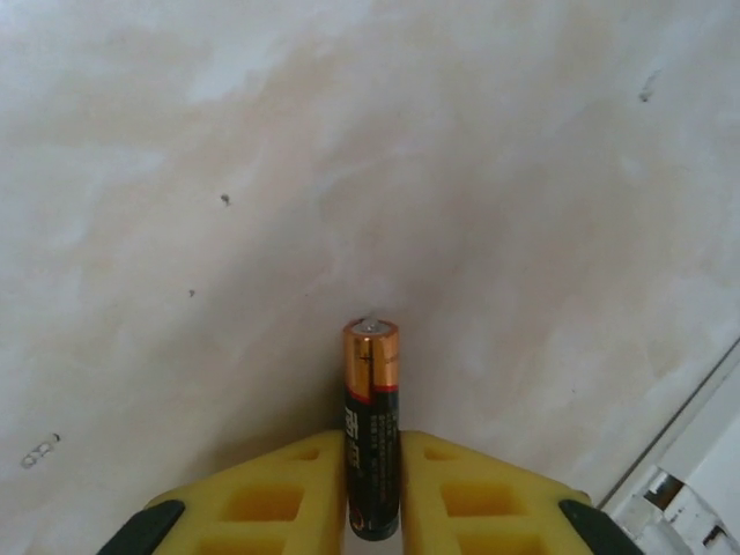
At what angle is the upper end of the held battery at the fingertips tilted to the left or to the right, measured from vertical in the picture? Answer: 1° left.
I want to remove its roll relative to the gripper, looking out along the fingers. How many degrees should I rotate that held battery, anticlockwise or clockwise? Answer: 0°.
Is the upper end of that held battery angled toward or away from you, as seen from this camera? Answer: Toward.
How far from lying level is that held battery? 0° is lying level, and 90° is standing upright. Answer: 1°.
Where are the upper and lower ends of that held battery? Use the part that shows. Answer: (371, 316) and (373, 540)
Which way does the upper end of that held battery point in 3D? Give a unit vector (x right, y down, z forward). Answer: (-0.01, -0.97, -0.23)
